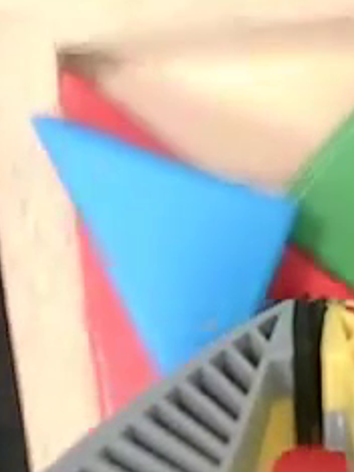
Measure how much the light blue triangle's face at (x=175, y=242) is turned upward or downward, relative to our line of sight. down by 5 degrees
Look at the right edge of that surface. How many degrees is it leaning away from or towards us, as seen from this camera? towards by 10 degrees
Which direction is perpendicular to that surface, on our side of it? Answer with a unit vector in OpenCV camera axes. x=-0.17, y=0.09, z=-0.98
